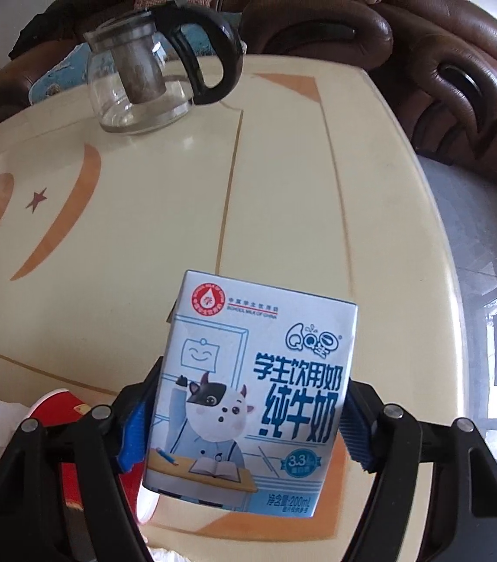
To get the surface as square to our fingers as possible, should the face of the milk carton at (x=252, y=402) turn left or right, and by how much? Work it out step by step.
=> Normal (right, down, forward): [0.04, -0.29, -0.96]
Fingers: [-0.01, -0.22, 0.98]
Result: turn it 2° left
